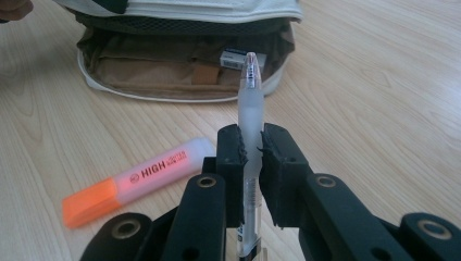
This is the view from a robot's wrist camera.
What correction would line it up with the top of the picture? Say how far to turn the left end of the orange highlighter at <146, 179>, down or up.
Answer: turn it 25 degrees up
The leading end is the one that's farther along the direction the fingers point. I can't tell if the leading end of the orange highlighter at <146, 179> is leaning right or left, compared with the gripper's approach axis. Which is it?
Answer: right
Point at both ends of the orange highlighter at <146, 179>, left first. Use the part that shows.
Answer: <61, 219> and <213, 147>
